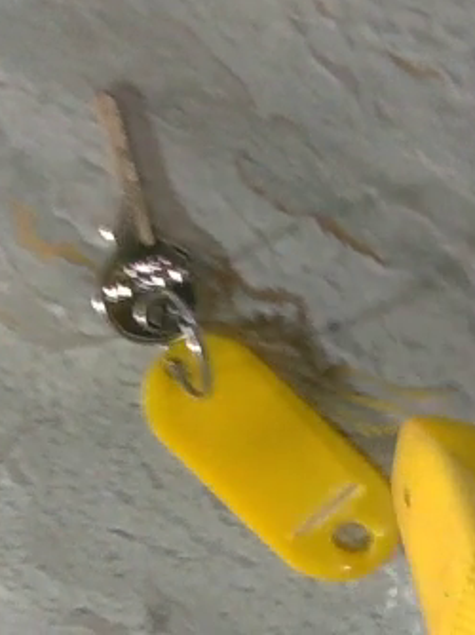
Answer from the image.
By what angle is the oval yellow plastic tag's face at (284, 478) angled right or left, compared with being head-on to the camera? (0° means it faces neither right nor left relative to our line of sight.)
5° right
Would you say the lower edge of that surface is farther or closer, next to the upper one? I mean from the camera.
farther
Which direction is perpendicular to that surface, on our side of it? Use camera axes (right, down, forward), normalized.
[0.03, 0.28, -0.96]
